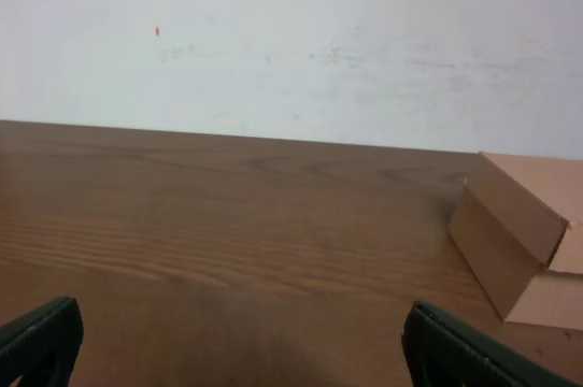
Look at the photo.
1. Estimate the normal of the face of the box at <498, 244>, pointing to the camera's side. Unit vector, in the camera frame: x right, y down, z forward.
[-1.00, -0.03, -0.07]
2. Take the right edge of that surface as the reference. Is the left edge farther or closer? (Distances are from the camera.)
Farther
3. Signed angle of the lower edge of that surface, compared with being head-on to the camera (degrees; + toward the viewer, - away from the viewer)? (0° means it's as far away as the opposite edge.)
0
